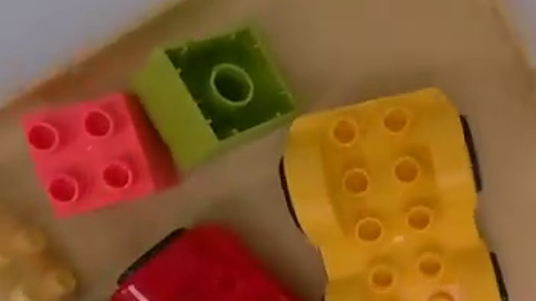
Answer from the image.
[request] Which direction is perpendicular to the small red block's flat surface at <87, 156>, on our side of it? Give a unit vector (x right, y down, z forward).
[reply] x=-0.26, y=0.05, z=-0.96
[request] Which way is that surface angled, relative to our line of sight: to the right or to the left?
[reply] Left.
